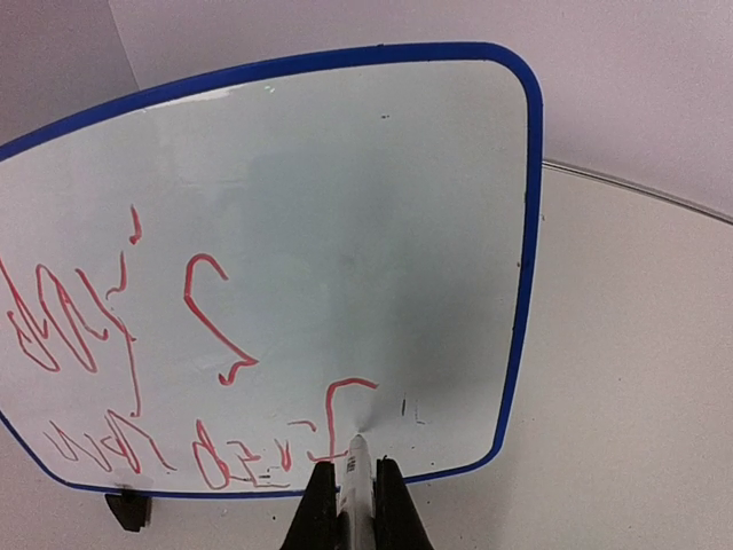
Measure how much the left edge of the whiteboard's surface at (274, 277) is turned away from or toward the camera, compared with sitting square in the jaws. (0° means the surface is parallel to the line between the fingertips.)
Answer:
6 degrees toward
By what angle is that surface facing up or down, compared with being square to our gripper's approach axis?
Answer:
2 degrees down
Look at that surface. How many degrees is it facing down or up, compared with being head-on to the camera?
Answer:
28 degrees down
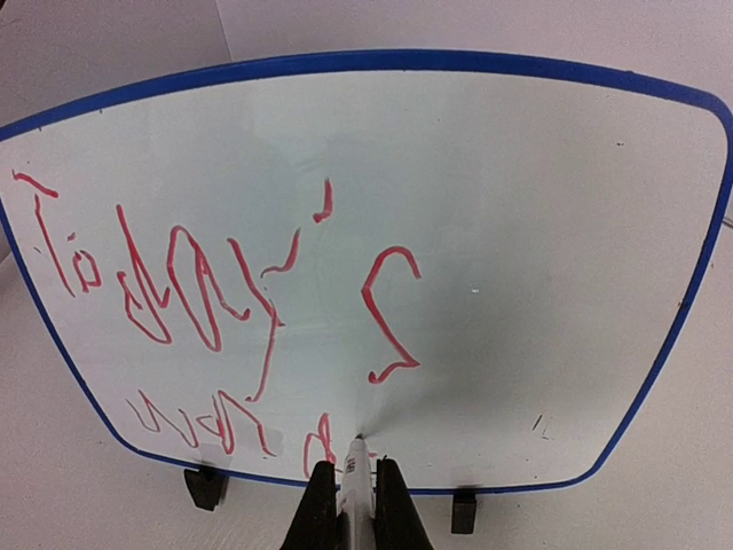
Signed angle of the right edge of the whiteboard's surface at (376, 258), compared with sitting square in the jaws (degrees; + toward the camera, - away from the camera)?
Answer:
6
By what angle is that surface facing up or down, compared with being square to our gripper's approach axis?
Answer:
6 degrees down
